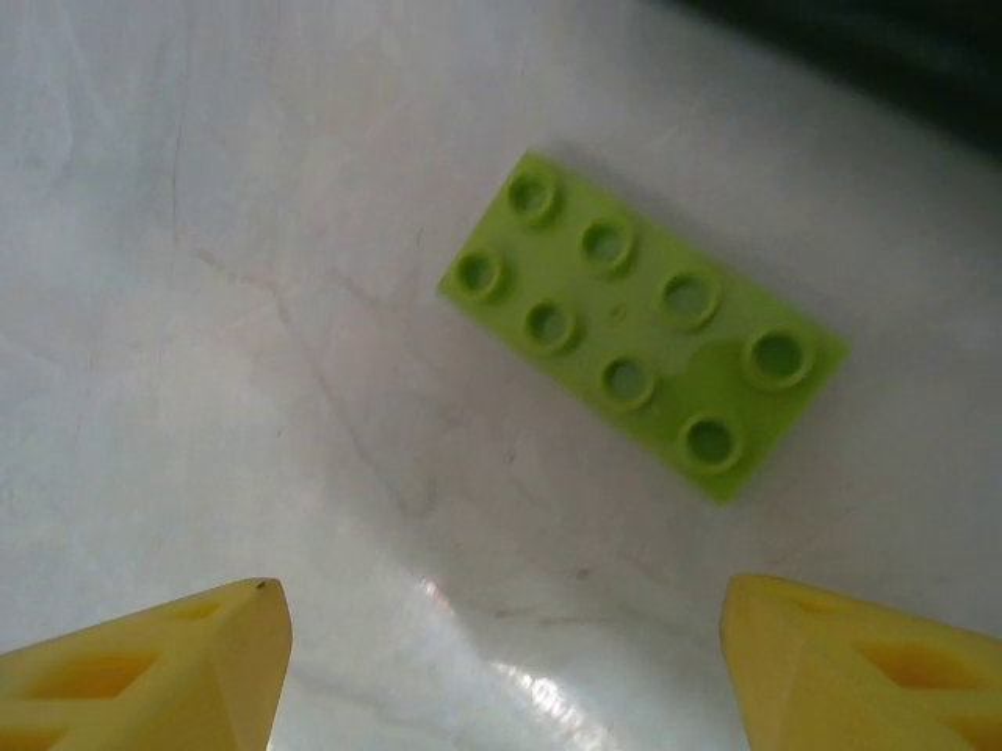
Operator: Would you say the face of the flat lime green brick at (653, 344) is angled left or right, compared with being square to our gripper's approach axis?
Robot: left
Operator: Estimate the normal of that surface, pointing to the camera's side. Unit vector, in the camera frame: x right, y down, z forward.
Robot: [-0.36, -0.06, -0.93]
